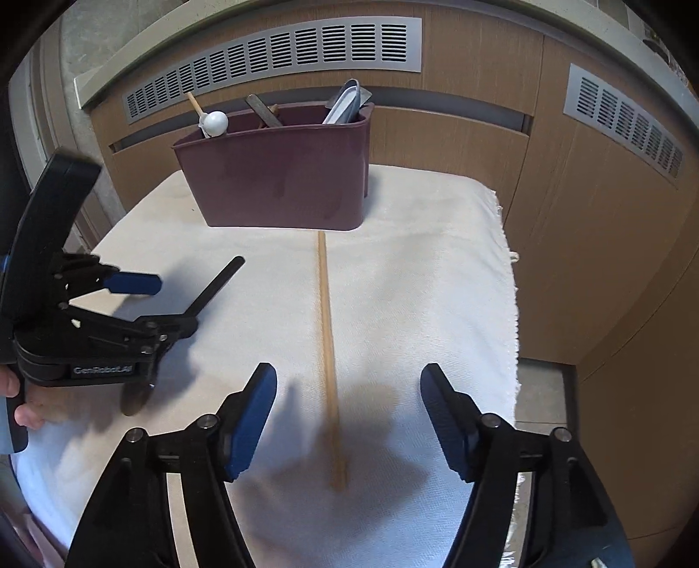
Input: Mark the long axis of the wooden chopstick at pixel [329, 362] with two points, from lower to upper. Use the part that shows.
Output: [340, 491] and [321, 230]
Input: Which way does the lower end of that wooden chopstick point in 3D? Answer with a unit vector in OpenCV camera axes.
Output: [0.10, 0.73, -0.68]
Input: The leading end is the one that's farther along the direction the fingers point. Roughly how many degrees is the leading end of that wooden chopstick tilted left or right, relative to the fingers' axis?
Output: Left by 7 degrees
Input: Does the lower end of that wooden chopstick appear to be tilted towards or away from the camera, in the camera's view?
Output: Towards
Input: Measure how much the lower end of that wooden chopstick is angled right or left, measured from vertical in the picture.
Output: Right by 4 degrees
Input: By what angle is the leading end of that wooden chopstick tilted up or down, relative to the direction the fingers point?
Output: Up by 35 degrees
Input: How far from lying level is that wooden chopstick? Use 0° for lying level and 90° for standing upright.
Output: 1 degree
